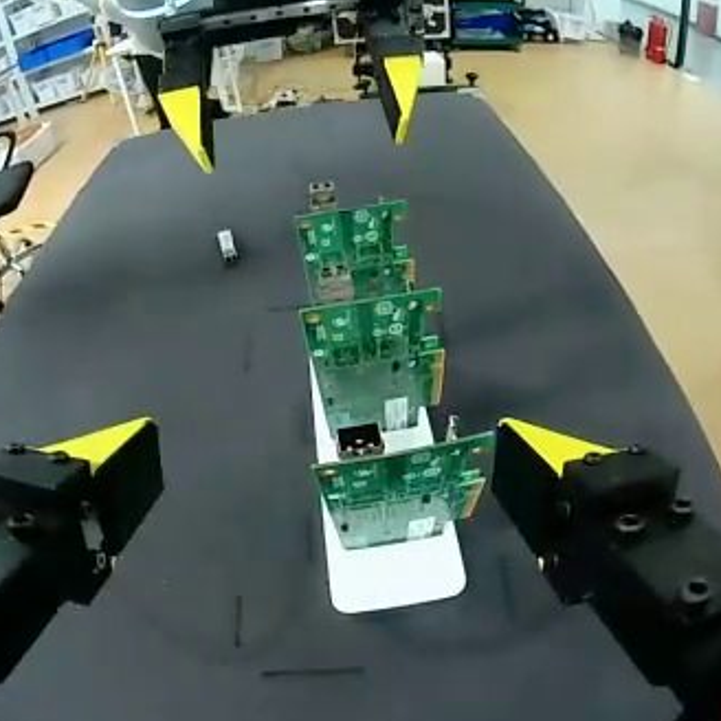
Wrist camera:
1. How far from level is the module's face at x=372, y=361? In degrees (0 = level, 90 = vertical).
90°
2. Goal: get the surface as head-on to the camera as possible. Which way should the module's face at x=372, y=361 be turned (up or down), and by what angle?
turn it up by 52°
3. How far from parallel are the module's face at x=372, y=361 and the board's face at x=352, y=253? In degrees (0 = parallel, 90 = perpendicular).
3°
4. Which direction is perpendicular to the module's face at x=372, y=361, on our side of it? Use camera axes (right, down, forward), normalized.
[0.15, 0.77, -0.62]
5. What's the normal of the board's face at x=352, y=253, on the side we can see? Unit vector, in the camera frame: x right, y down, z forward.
[0.15, 0.74, -0.65]
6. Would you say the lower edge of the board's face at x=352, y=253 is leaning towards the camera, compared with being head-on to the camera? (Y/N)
N
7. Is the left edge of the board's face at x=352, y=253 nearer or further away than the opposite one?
nearer
